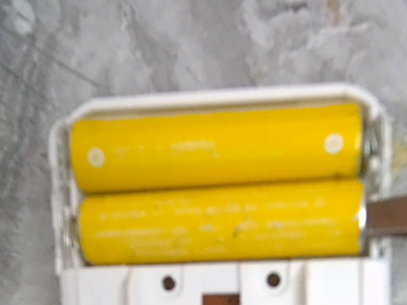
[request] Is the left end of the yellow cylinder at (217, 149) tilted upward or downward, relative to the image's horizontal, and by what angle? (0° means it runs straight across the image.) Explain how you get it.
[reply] Ends: left (71, 160); right (363, 139)
Result: 4 degrees down
